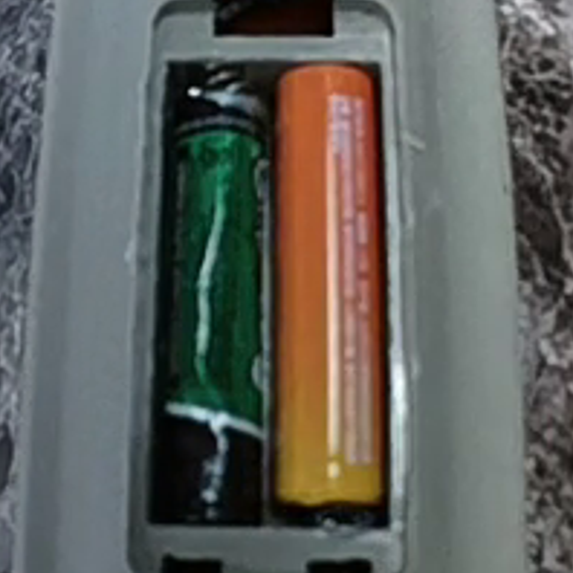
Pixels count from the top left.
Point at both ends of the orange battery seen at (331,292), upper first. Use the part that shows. (329,65) and (329,519)
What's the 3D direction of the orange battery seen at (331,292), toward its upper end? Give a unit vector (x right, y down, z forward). x=0.01, y=-0.97, z=0.25
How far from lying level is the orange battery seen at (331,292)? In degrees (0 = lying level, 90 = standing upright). 1°
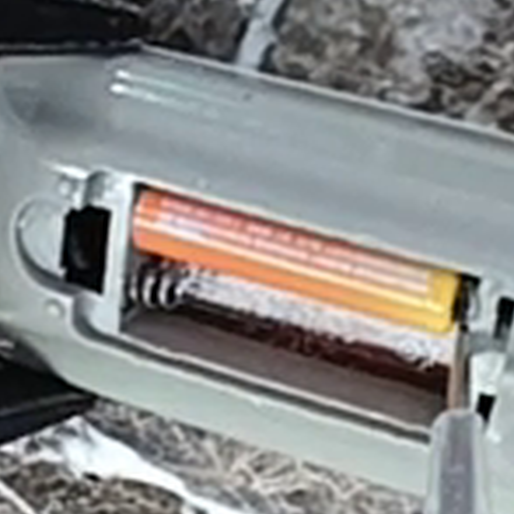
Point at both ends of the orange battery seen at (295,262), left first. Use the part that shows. (132,215) and (459,307)
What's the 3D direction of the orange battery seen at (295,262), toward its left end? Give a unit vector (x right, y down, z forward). x=-0.90, y=-0.25, z=0.34
